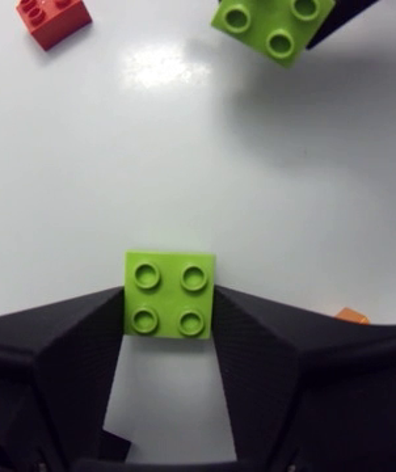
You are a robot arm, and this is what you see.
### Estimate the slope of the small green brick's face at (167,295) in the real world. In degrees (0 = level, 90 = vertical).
4 degrees

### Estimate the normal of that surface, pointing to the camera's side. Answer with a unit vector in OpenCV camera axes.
x=0.08, y=0.04, z=-1.00

